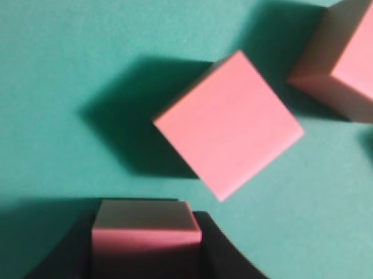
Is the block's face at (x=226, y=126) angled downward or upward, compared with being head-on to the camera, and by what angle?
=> Downward by 3°.
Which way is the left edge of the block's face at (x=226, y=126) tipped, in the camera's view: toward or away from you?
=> Toward me.
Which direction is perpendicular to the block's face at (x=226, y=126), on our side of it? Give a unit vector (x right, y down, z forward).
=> [0.11, 0.09, -0.99]
